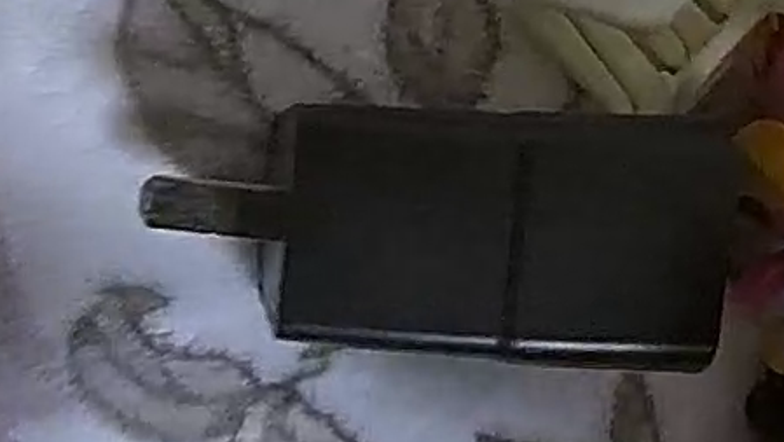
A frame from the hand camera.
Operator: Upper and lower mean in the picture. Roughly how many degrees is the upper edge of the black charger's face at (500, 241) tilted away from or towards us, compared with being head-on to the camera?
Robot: Towards by 5°
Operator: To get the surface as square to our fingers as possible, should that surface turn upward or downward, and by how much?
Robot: Turn it down by 27°
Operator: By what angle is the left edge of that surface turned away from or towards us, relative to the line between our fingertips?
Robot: Towards by 4°
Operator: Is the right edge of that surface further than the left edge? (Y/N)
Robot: Y
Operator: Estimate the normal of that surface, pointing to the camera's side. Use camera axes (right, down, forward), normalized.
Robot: (0.12, 0.07, -0.99)
